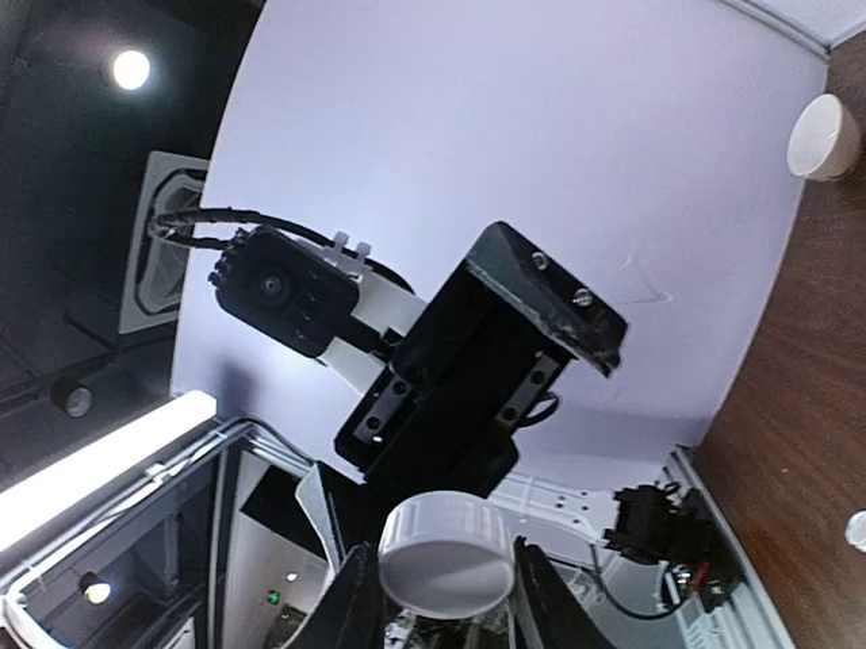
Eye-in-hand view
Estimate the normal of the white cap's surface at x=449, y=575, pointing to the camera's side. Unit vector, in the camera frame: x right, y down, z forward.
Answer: (-0.04, 0.33, -0.94)
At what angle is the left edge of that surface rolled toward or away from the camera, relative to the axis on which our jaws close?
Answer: Away from the camera by 1°.
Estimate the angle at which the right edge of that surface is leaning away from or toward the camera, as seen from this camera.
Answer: Toward the camera by 1°.
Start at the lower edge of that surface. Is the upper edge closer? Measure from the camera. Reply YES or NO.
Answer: YES
